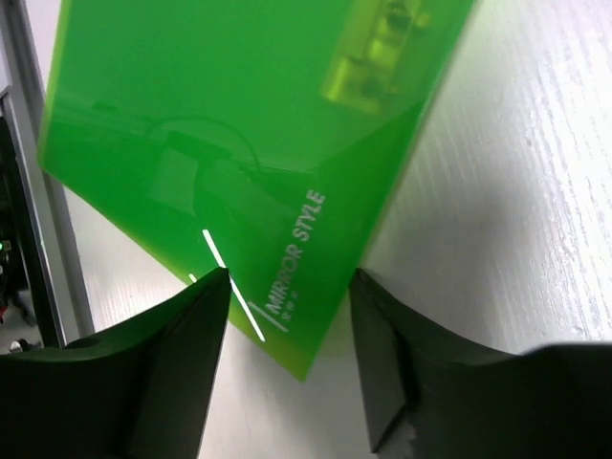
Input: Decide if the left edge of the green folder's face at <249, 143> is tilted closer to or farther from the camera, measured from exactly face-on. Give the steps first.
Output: Normal (right, down, forward): (-0.49, 0.08, -0.87)
Result: Farther.
